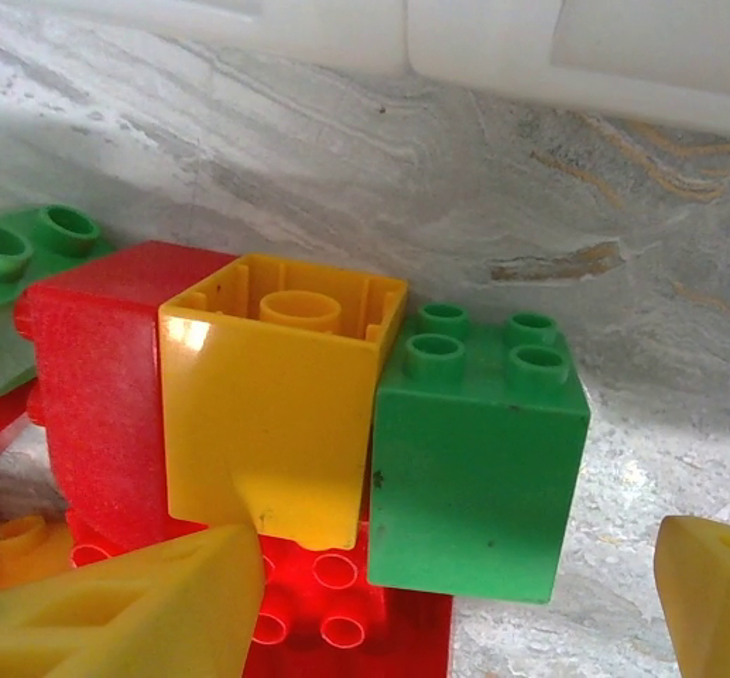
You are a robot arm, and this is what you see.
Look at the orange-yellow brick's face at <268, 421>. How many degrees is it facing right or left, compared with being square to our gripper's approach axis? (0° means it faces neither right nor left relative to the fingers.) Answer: left by 4°
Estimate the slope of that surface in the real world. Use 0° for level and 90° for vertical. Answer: 1°
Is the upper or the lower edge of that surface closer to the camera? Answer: the upper edge
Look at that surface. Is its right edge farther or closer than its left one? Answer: closer
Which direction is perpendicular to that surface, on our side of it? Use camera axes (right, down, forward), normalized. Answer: [-0.21, 0.38, -0.90]
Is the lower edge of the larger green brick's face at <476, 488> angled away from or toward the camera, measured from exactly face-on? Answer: away from the camera
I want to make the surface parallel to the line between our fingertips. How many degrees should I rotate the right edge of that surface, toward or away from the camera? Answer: turn it away from the camera by 4°
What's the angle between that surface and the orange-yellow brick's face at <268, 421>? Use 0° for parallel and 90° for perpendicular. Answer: 1°
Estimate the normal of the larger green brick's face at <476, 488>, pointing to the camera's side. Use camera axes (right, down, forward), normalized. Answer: [-0.21, 0.37, -0.90]
